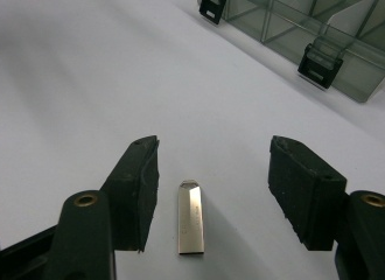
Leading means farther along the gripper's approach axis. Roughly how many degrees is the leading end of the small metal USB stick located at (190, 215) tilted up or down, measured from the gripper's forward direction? 36 deg up
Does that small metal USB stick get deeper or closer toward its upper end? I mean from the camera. Deeper
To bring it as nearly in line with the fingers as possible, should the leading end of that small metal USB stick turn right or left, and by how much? Turn it 2 deg right
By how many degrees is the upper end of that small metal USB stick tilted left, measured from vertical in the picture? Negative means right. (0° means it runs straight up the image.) 1
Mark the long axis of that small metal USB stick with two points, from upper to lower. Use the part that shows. (189, 181) and (191, 253)
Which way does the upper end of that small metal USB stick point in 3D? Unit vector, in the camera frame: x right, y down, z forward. (-0.03, -0.81, 0.59)
